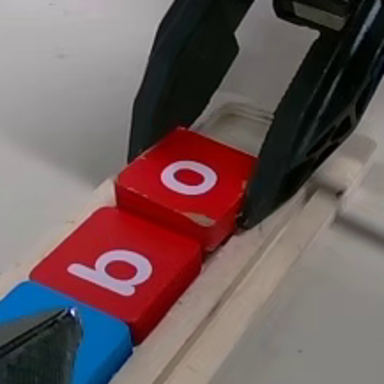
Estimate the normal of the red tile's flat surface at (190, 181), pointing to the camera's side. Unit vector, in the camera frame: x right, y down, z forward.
[0.02, -0.75, -0.66]

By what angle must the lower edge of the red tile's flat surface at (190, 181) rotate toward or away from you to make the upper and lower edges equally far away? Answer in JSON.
{"turn": "away", "degrees": 50}

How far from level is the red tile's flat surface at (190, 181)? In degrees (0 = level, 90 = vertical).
5 degrees

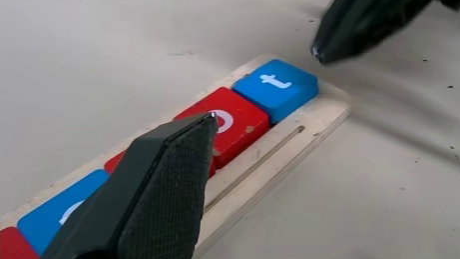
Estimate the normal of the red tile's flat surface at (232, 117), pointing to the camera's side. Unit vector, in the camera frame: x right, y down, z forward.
[-0.10, -0.69, -0.72]

